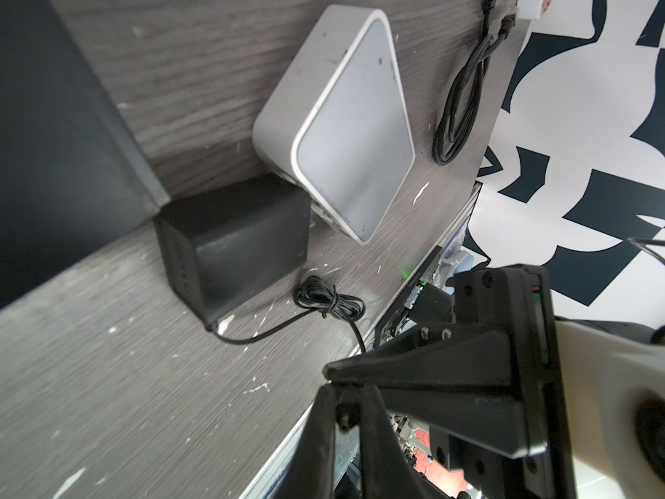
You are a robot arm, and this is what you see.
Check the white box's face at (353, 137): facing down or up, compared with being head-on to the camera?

down

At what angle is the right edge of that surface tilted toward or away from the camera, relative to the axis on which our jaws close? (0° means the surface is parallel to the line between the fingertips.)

away from the camera by 51°

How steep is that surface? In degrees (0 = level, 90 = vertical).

0°

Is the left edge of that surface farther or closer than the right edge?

closer

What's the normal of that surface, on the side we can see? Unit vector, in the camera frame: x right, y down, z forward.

(0.76, 0.44, -0.48)

